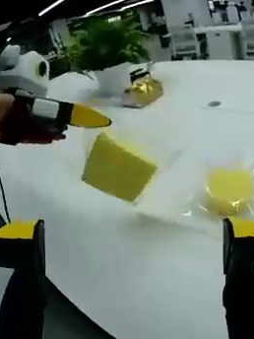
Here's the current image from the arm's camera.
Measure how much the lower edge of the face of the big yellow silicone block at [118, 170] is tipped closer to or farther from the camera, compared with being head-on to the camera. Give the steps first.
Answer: Normal (right, down, forward): [-0.09, 0.45, -0.89]
Result: 27 deg farther
